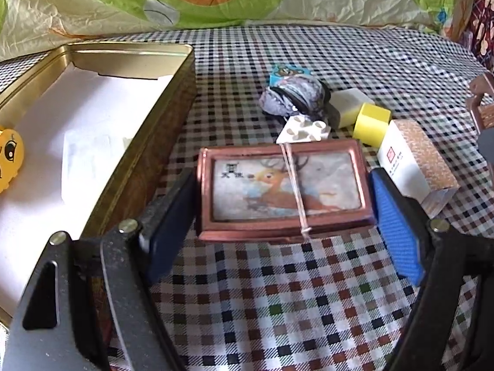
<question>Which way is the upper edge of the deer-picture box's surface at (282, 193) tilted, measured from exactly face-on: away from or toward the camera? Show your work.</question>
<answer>Normal (right, down, forward): [-0.09, -0.34, -0.94]
Result: Away.</answer>
